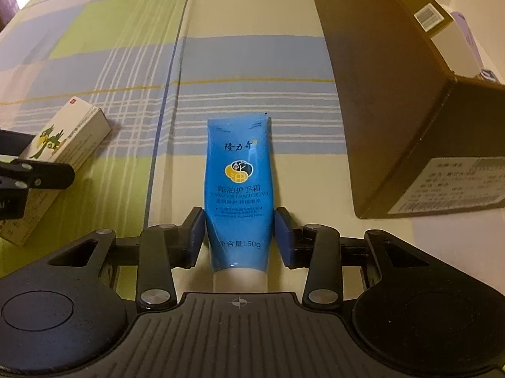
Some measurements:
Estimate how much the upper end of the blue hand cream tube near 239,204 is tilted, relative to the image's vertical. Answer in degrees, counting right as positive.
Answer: -2
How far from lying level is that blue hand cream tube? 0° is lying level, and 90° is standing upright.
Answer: 7°
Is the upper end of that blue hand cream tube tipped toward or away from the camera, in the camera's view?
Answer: away from the camera
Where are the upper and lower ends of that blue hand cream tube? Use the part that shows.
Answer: 235,114 and 243,292
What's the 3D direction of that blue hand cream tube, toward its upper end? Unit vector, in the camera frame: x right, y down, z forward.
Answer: (-0.06, -0.84, 0.53)
